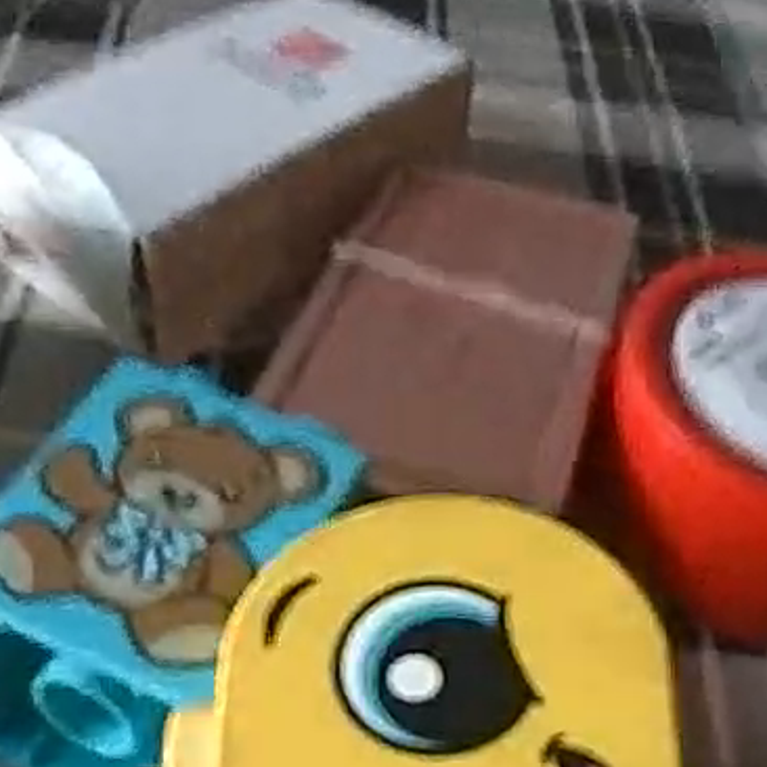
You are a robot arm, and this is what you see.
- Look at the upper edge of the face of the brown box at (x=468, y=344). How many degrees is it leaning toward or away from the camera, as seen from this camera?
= away by 49 deg
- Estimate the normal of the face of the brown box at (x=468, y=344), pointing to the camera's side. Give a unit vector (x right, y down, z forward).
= [0.07, -0.73, -0.68]
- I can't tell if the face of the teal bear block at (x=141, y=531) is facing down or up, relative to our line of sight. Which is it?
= up
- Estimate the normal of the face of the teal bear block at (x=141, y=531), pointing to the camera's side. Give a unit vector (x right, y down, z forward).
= [0.11, -0.72, -0.68]
